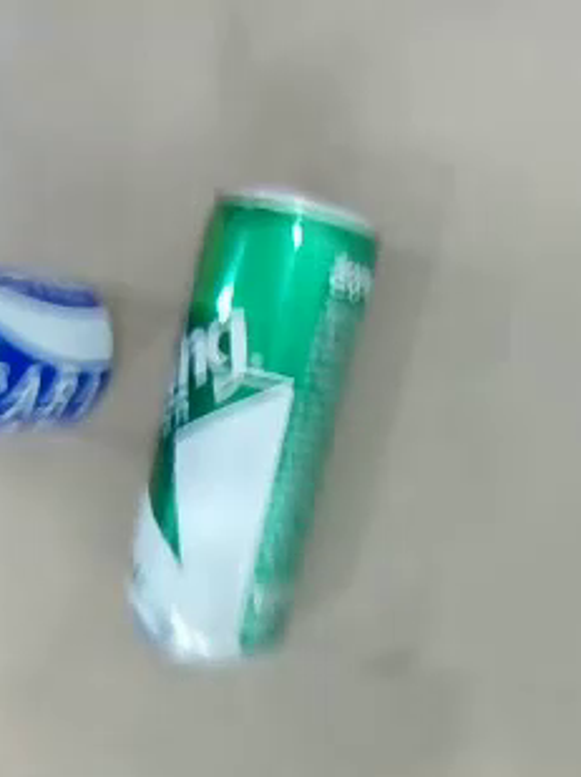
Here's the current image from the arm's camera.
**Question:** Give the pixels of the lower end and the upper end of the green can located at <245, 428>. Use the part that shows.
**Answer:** <188, 660> and <311, 197>

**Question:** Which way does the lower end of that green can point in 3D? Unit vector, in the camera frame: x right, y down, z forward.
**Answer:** (-0.26, 0.96, 0.05)

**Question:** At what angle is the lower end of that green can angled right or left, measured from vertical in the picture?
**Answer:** Left by 15 deg

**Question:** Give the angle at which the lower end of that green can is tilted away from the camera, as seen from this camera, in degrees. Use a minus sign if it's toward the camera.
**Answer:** 7

